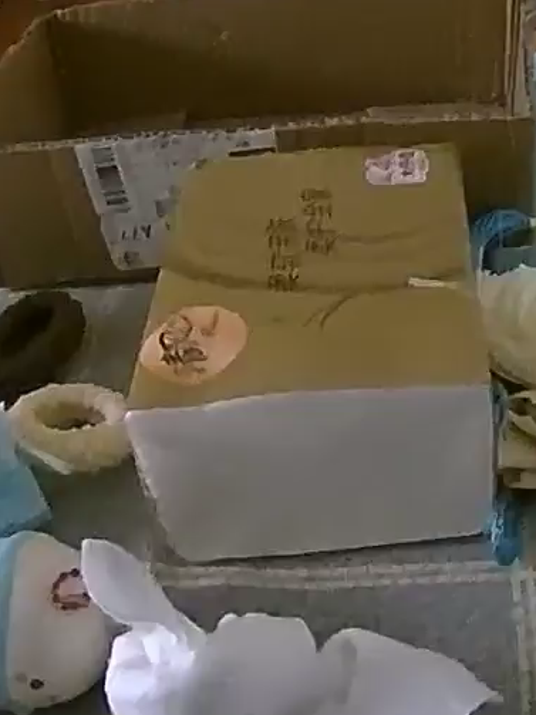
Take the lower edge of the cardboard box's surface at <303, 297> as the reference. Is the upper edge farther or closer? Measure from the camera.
farther
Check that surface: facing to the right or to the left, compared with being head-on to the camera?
to the left
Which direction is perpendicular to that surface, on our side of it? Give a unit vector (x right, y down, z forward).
[-0.15, -0.76, -0.63]
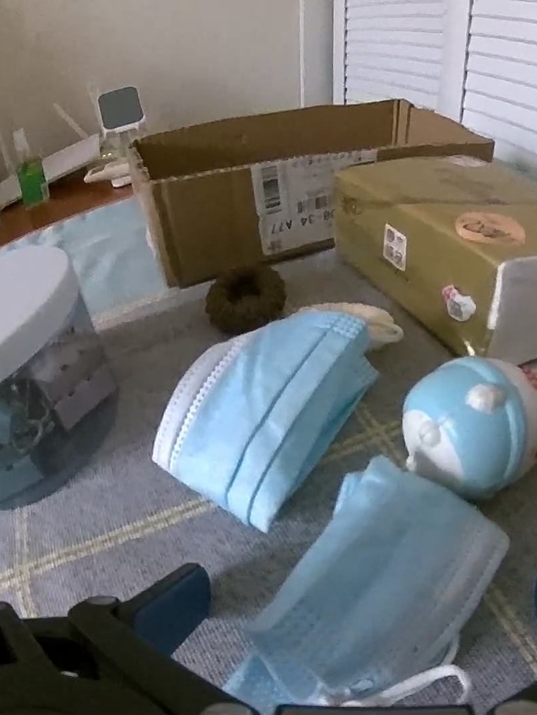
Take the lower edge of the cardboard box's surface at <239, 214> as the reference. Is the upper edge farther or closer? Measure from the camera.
closer
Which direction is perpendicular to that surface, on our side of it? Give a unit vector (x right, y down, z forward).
[0.31, 0.60, -0.74]
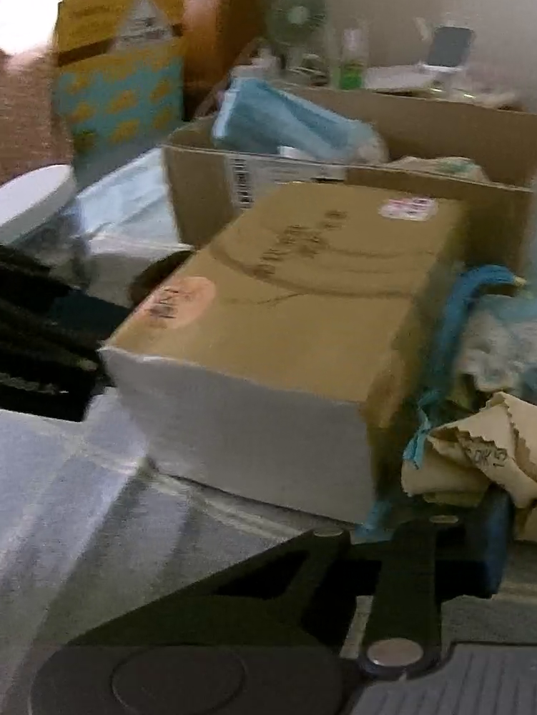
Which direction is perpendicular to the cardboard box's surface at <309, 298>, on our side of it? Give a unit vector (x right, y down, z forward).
[-0.18, -0.75, -0.64]
